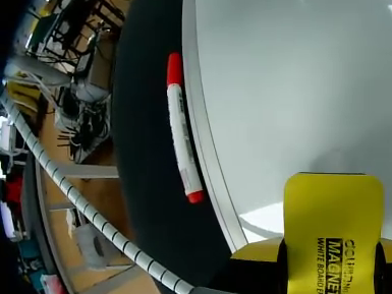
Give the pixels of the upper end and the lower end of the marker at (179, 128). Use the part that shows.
(173, 53) and (197, 202)

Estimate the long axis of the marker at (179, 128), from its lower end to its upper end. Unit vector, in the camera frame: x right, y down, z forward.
x=-0.22, y=-0.94, z=0.27

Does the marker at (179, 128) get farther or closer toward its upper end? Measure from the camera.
farther

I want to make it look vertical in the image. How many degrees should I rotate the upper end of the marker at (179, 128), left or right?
turn it 9° right

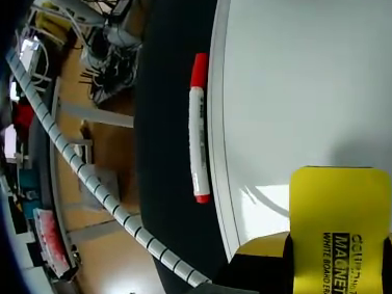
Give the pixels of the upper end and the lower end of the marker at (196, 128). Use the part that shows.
(200, 53) and (203, 203)

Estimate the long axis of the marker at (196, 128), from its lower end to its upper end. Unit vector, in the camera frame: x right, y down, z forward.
x=-0.05, y=-0.99, z=0.11

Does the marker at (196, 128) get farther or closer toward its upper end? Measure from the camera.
farther

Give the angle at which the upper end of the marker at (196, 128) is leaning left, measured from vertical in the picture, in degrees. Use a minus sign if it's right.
1

